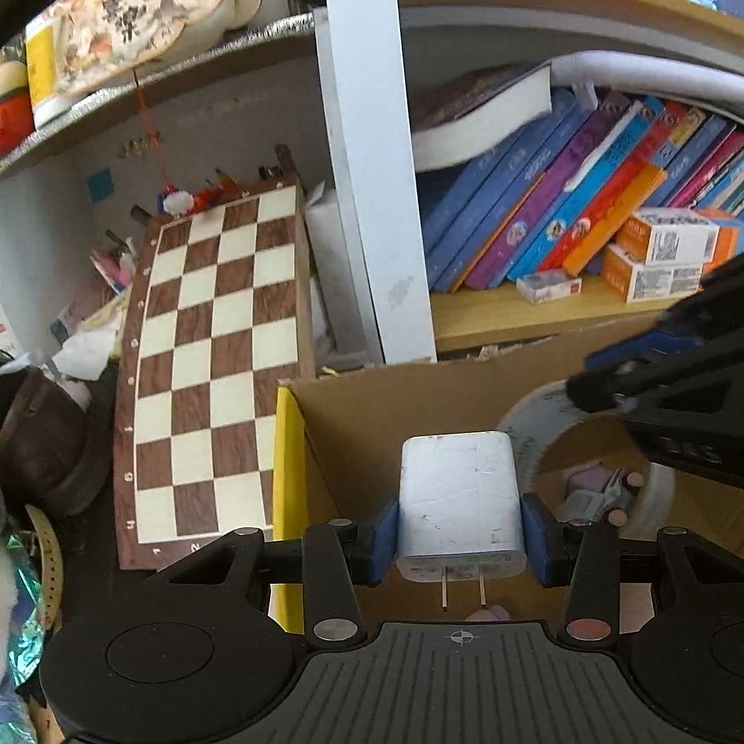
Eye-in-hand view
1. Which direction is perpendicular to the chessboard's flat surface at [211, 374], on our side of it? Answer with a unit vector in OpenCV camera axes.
[-0.14, -0.39, -0.91]
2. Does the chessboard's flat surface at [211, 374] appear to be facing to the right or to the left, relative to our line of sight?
Left.
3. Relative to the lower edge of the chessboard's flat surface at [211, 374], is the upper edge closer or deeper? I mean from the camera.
Deeper.
